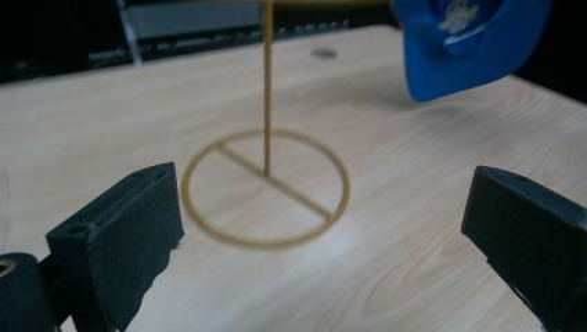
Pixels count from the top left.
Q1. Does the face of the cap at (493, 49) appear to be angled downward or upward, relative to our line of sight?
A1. down

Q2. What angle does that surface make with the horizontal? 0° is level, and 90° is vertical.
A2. 86 degrees

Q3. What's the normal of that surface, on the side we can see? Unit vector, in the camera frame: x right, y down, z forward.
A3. x=-0.18, y=0.69, z=-0.70

